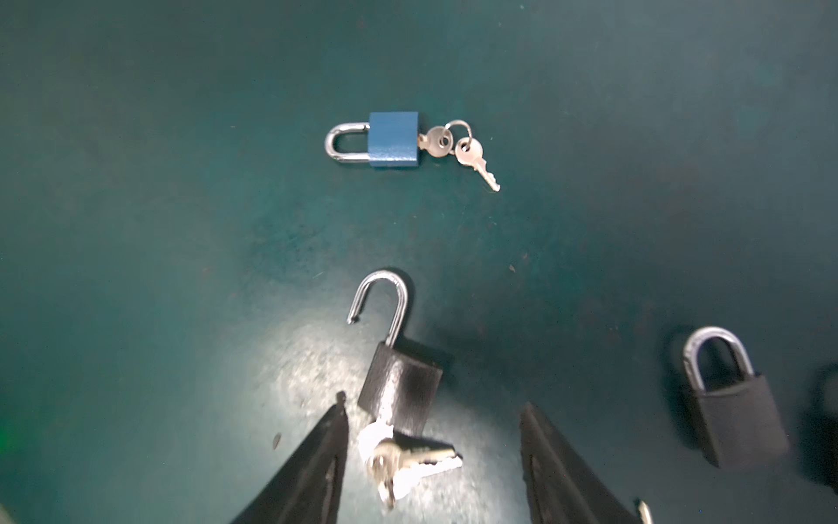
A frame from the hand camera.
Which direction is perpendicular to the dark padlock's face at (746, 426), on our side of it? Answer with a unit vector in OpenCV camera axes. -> [-0.09, -0.10, -0.99]
